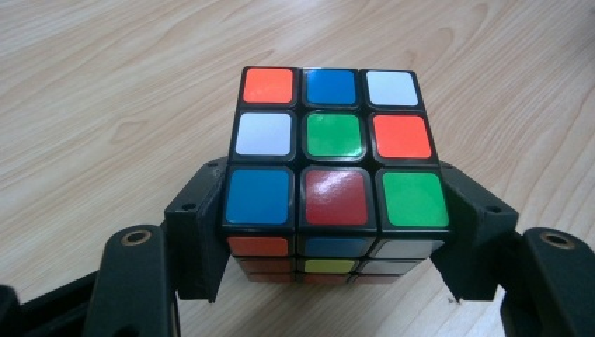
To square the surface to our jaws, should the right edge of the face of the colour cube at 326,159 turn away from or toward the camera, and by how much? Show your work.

Normal (right, down, forward): [0.02, -0.45, -0.89]
Line between the fingertips: [1.00, 0.00, 0.00]
Result: Turn it toward the camera by 1 degree.

